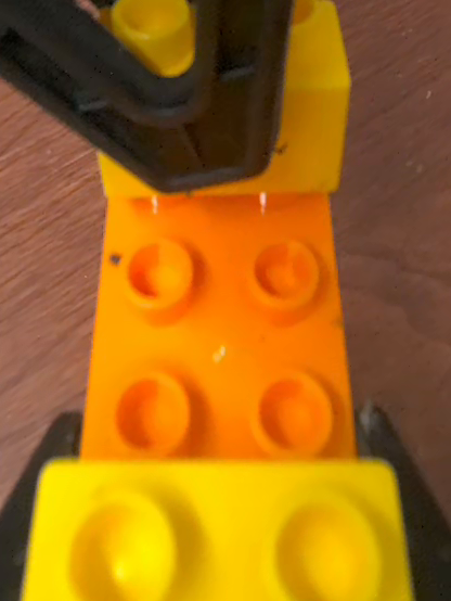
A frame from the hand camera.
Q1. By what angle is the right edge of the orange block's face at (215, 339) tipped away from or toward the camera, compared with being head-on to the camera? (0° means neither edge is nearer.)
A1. 0 degrees.

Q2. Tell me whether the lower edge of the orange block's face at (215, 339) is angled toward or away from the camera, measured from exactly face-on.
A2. Toward.

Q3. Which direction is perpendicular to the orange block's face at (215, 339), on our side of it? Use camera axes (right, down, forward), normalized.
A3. x=0.00, y=-0.40, z=-0.92

